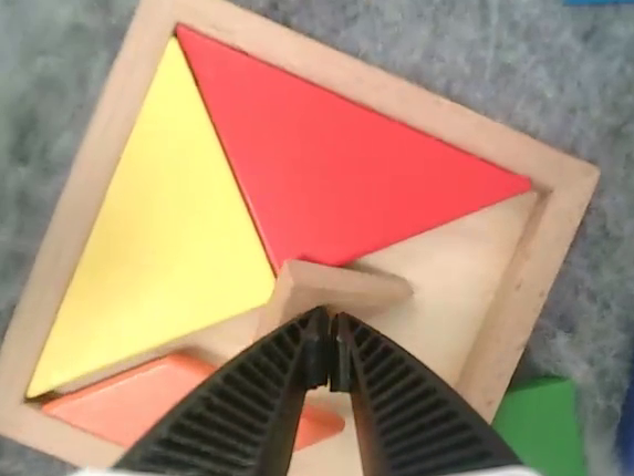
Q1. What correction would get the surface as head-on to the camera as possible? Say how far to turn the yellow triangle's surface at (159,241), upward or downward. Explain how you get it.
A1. Normal (right, down, forward): [-0.05, 0.06, -1.00]
Result: turn it up by 4°

